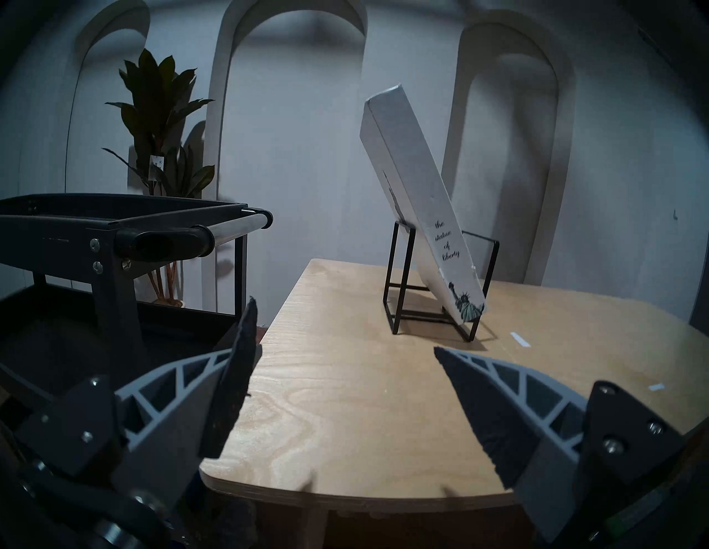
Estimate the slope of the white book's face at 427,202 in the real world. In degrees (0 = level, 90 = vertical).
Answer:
89 deg
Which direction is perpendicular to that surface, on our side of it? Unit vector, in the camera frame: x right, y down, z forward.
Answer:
(0.07, 0.30, -0.95)
